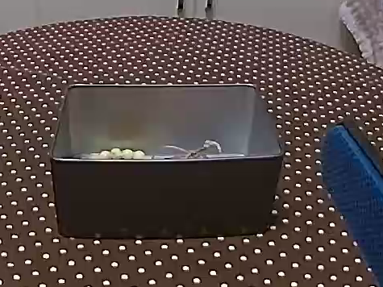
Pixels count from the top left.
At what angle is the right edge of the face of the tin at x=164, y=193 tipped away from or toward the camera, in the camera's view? 4° away
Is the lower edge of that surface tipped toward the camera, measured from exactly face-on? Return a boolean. false
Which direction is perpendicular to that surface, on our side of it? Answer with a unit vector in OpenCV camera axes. (0.10, 0.59, -0.80)
